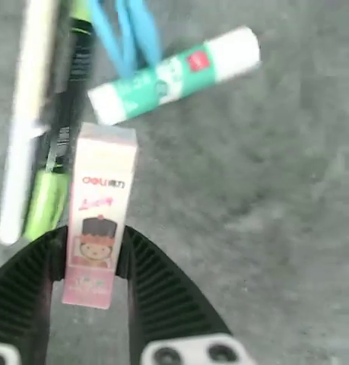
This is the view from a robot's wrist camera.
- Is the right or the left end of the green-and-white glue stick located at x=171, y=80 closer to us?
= Left
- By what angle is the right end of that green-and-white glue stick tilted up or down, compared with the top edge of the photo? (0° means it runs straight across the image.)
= 24 degrees up
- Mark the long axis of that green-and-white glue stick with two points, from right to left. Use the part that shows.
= x=258, y=42 and x=95, y=113
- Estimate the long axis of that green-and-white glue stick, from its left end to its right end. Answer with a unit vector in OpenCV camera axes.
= x=0.91, y=-0.40, z=0.15
